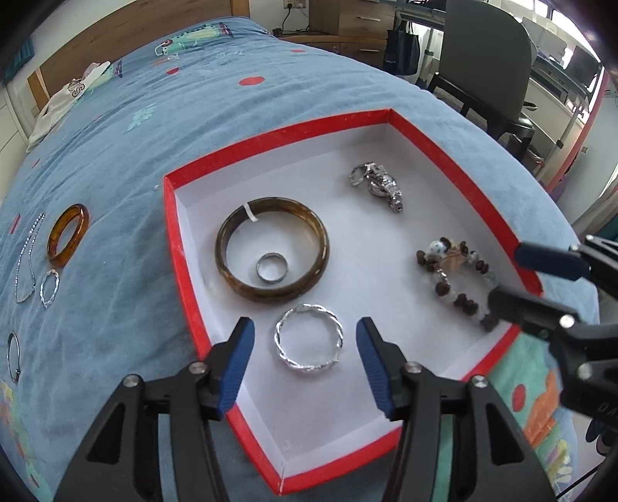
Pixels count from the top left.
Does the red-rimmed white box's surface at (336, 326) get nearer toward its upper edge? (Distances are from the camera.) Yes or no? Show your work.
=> Normal (right, down, forward): (0.03, -0.46, -0.89)
Result: no
